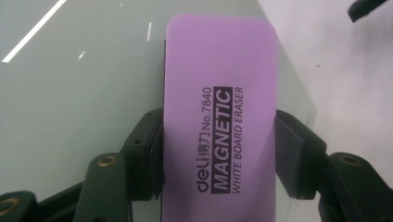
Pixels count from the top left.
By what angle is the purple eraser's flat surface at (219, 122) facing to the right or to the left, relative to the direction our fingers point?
4° to the right.
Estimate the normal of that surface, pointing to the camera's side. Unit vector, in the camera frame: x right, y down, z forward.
x=0.07, y=-0.05, z=-1.00
